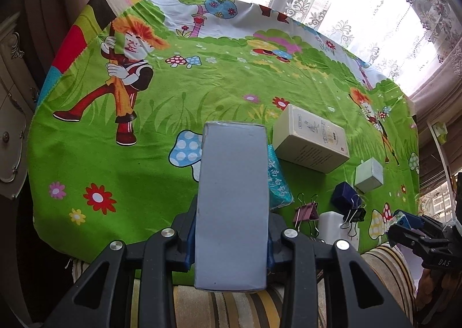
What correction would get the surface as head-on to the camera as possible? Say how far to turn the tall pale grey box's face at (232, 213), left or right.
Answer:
Turn it left by 7°
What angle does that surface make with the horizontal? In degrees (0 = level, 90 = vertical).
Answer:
10°
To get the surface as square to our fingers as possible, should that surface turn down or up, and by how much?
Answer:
Turn it down by 37°
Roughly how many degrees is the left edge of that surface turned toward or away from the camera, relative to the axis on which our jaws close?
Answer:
Toward the camera by 5°
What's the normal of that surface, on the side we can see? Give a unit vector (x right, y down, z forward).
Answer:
x=0.12, y=-0.30, z=-0.94
